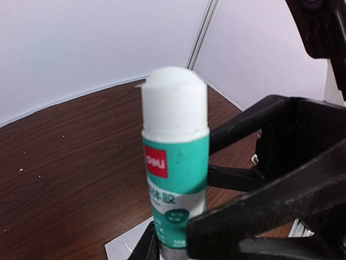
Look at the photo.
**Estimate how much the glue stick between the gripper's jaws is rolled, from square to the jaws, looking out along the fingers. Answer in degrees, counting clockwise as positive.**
1

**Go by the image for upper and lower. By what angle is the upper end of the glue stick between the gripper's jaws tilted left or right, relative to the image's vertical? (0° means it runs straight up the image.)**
1° right

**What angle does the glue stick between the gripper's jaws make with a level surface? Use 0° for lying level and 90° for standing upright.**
59°

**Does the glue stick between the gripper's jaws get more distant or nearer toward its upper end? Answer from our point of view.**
nearer

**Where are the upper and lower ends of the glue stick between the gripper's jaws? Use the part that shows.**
(177, 66) and (174, 259)

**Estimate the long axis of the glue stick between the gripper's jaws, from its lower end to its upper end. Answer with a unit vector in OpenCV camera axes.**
(0.01, -0.96, -0.28)

